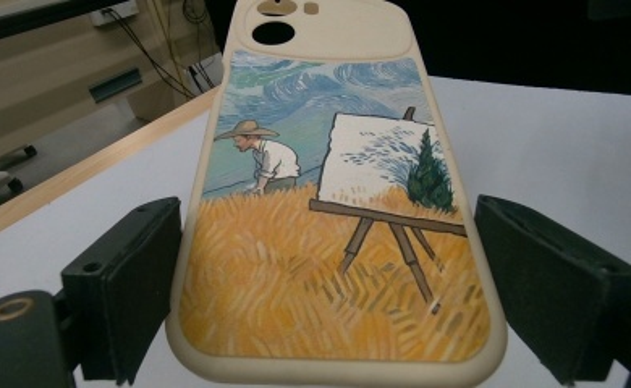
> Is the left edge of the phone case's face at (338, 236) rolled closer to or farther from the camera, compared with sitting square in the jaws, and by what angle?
Farther from the camera by 2°
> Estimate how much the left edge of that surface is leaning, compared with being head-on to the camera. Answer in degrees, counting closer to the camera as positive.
6
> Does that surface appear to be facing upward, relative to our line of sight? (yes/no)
Yes
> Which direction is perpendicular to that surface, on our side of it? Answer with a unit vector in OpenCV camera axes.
(0.03, -0.54, -0.84)
